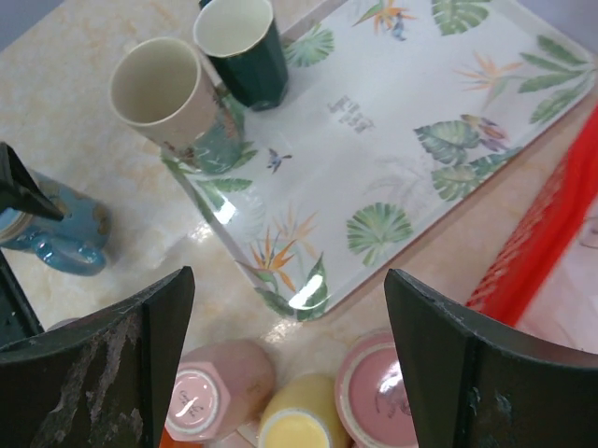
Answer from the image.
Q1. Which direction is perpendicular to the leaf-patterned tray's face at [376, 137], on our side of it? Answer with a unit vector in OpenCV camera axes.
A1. x=-0.16, y=-0.25, z=-0.95

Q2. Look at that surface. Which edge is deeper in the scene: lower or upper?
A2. upper

